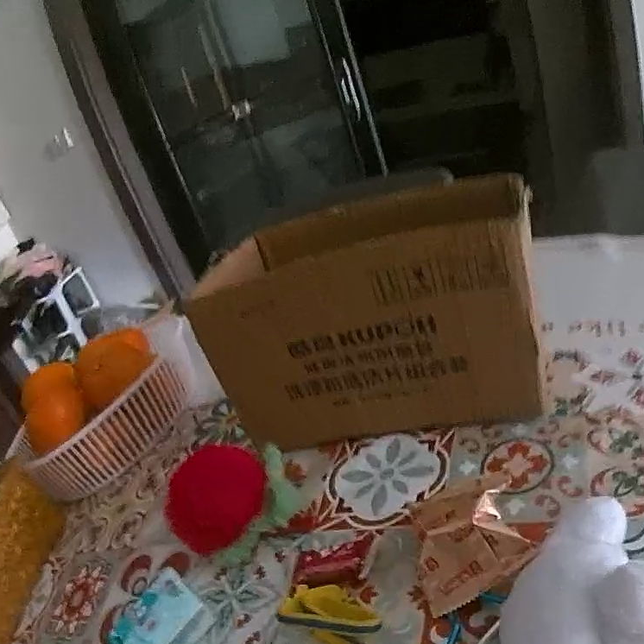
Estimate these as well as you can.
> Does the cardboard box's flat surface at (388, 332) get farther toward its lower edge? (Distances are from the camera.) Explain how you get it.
Normal (right, down, forward): x=-0.26, y=0.49, z=-0.83
Result: yes
